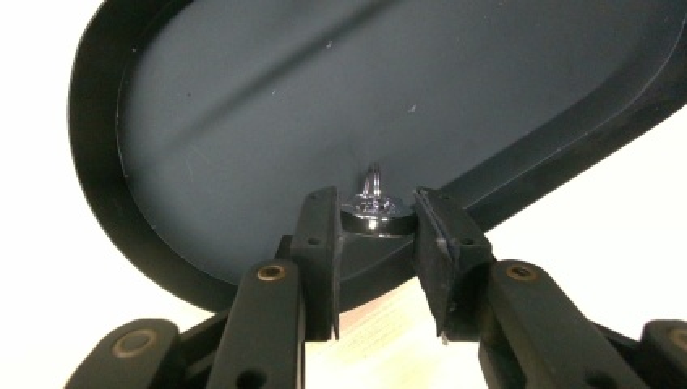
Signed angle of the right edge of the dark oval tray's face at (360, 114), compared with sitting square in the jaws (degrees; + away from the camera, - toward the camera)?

6

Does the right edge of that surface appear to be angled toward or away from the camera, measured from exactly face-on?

Away.

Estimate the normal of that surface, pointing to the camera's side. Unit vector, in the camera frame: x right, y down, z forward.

(0.10, 0.13, -0.99)

